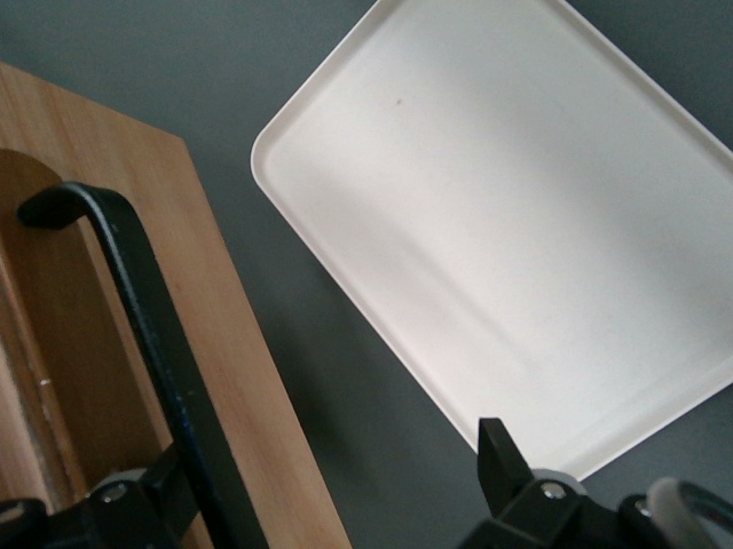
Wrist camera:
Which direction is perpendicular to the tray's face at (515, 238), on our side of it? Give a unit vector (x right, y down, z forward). (-0.31, 0.05, -0.95)
